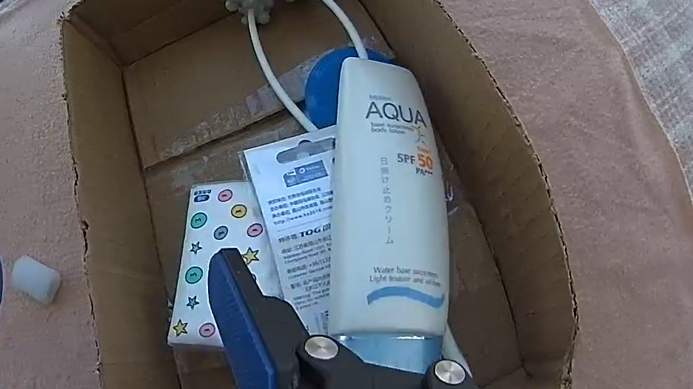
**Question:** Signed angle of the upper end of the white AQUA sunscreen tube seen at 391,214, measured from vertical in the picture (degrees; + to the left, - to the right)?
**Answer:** 2

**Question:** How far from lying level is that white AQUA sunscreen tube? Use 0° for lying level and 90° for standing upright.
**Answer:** 9°

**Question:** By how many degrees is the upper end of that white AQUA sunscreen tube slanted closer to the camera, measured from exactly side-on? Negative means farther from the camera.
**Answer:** -27

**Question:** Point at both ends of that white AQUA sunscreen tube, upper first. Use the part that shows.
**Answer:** 373,53 and 385,375

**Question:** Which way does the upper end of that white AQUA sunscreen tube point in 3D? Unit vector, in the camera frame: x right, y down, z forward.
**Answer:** x=-0.02, y=-0.90, z=0.44

